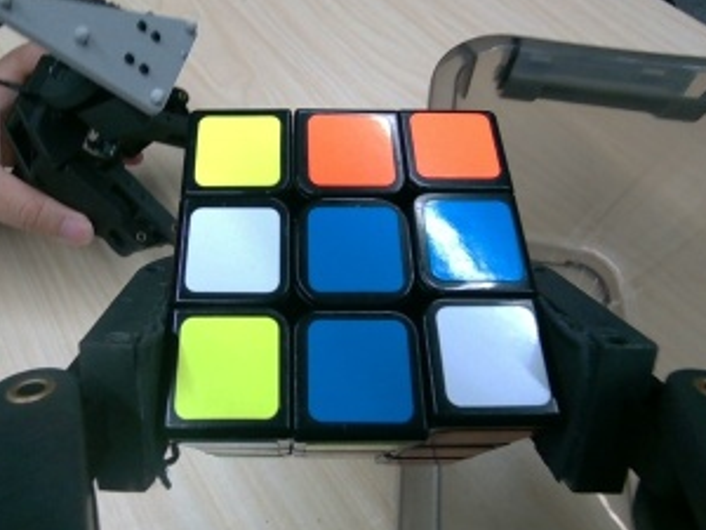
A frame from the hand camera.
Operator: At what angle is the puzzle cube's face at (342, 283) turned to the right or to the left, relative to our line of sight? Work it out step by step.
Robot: Normal (right, down, forward): (0.12, -0.40, -0.91)
Result: 6° right
